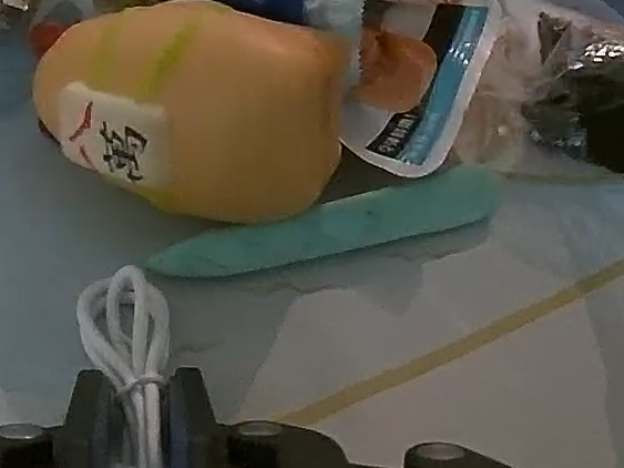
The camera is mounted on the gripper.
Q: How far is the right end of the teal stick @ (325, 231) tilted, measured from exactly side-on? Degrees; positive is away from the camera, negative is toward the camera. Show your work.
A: Ends: right (502, 188); left (146, 273)
Axis, left to right (right, down, forward): (0.90, -0.21, 0.39)
Result: 25
